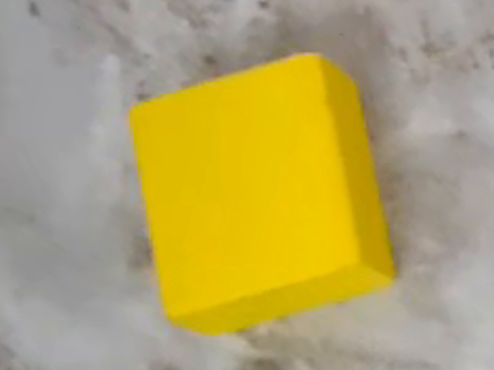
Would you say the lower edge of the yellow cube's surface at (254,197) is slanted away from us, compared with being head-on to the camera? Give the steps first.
Normal (right, down, forward): [-0.43, -0.23, -0.87]
Result: No.

